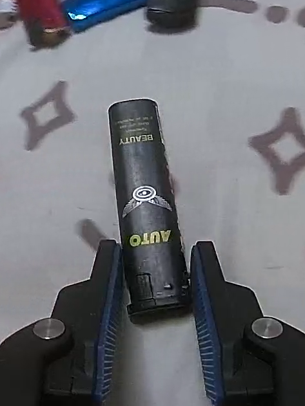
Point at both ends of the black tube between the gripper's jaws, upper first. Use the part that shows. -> (132, 99) and (159, 313)
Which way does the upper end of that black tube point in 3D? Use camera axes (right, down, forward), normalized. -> [-0.12, -0.88, 0.46]
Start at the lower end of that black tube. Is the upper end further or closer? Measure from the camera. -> further
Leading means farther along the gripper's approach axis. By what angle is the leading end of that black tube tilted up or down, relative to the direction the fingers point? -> 41 deg up
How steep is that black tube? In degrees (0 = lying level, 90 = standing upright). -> 1 deg
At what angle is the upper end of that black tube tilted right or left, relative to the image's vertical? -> 7 deg left
